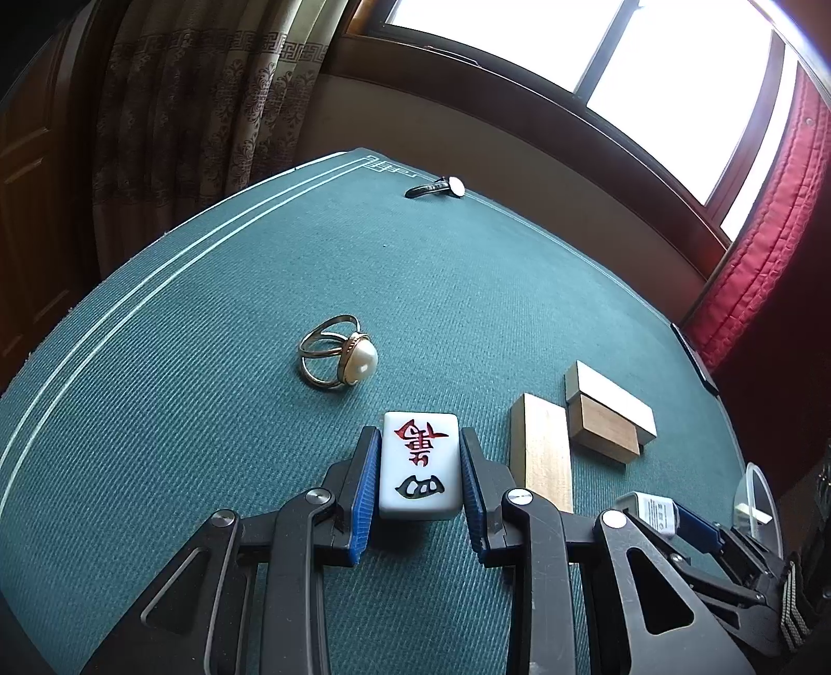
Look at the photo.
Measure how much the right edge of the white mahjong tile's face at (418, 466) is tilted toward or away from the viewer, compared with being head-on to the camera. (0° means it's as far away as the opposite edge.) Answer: away by 5°
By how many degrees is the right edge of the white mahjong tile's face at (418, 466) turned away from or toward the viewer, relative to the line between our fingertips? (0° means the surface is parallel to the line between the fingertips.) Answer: away by 3°
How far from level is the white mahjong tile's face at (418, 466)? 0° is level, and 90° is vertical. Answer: 16°
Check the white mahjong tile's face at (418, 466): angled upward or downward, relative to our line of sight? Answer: up
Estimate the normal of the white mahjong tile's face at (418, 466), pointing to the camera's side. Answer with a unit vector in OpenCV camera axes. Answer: (0.07, -0.67, -0.74)
